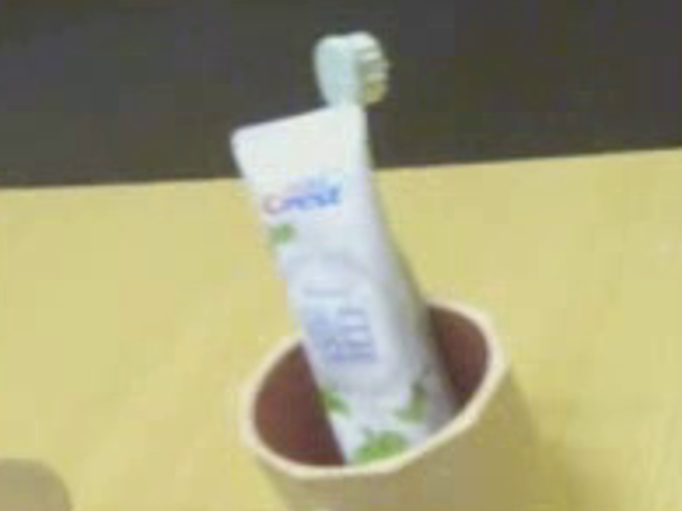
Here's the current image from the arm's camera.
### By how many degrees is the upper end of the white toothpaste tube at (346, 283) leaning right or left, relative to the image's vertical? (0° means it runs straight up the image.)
left by 18 deg

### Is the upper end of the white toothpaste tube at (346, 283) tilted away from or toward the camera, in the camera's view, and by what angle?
toward by 14 deg

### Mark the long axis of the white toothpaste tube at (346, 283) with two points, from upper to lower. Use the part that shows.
(293, 111) and (406, 453)

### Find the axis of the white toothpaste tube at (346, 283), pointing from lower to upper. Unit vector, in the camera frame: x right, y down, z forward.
(-0.27, -0.94, -0.21)

